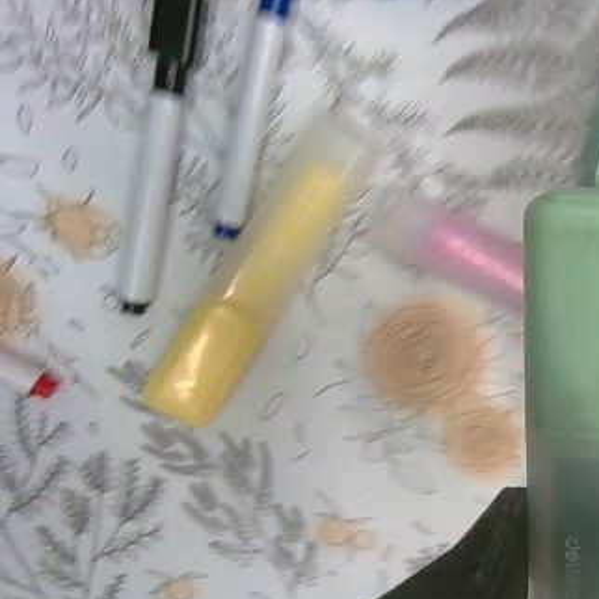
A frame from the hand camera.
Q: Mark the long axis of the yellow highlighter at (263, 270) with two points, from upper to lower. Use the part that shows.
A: (356, 129) and (168, 416)
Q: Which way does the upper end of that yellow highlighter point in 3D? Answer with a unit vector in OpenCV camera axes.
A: (0.53, -0.84, -0.07)
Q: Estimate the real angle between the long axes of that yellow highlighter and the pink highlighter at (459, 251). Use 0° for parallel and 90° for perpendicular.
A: 80°
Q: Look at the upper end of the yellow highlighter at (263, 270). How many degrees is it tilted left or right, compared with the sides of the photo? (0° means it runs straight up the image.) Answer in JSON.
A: {"direction": "right", "degrees": 33}
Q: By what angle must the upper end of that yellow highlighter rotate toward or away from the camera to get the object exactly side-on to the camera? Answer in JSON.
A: {"turn": "away", "degrees": 4}
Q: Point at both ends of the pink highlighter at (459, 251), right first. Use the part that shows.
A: (534, 286) and (379, 213)
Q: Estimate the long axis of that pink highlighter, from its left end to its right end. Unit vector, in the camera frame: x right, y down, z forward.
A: (0.92, 0.39, -0.05)
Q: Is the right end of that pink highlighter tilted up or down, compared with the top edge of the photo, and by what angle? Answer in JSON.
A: {"direction": "down", "degrees": 25}
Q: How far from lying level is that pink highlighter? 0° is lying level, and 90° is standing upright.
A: 2°
